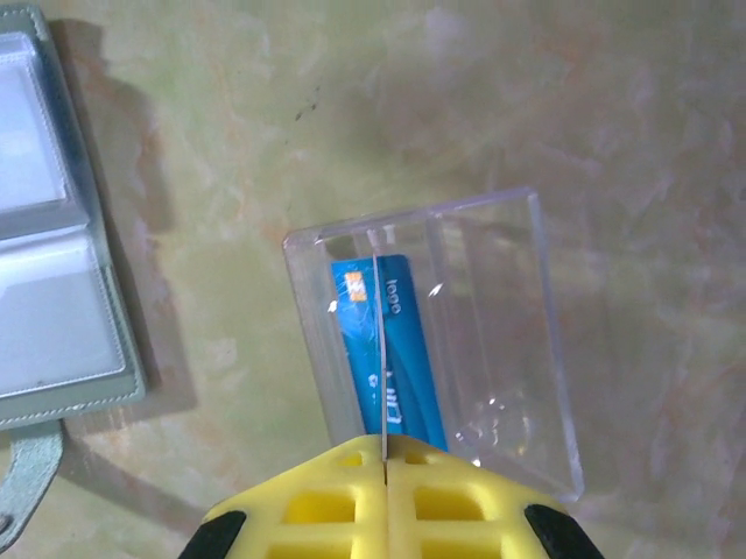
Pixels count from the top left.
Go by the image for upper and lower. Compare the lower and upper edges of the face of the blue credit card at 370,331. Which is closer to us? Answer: upper
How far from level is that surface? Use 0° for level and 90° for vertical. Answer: 43°
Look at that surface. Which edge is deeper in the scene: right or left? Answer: left
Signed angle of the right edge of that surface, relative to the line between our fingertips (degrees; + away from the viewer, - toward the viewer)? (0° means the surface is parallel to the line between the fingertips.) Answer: -39
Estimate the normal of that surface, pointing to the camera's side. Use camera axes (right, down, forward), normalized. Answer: [-0.63, 0.20, -0.75]
